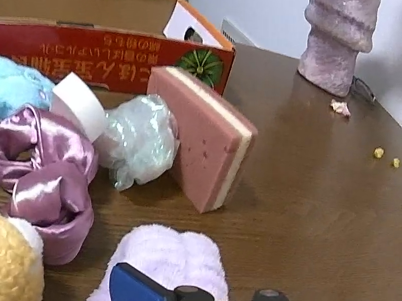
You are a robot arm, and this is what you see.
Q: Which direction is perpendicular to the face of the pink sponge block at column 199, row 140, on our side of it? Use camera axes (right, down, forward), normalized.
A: (-0.72, 0.15, -0.68)
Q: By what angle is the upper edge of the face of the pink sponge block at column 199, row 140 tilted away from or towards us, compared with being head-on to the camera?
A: towards us by 11°
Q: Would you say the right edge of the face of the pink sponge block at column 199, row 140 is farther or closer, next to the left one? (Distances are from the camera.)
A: closer
